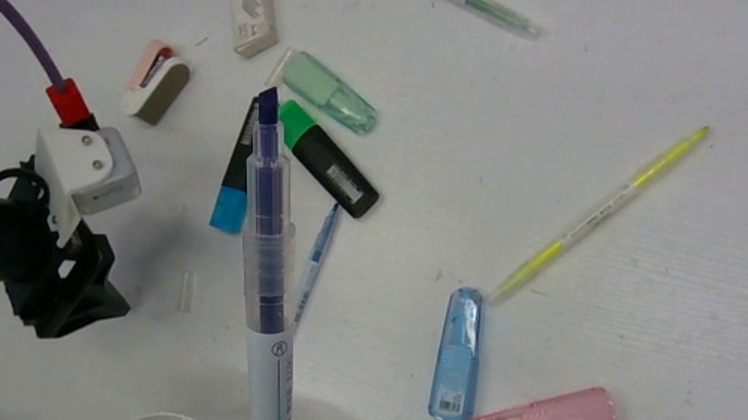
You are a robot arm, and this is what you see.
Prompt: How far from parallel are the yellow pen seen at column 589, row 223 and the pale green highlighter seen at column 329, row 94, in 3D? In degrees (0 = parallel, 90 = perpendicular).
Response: 81 deg.

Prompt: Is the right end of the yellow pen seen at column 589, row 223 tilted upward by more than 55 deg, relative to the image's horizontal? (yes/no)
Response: No.

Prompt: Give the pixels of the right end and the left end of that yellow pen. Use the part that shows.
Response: column 709, row 127 and column 490, row 302

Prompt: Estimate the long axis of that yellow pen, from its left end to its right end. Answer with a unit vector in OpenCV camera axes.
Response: x=0.73, y=-0.68, z=-0.12

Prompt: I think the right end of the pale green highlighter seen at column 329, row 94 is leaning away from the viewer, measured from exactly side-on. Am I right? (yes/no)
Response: No.

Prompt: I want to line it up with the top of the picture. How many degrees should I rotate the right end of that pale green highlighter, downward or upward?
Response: Turn it up by 38 deg.

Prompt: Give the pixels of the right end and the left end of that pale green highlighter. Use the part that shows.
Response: column 372, row 128 and column 285, row 60

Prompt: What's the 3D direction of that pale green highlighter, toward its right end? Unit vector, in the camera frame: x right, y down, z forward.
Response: x=0.71, y=0.59, z=-0.38

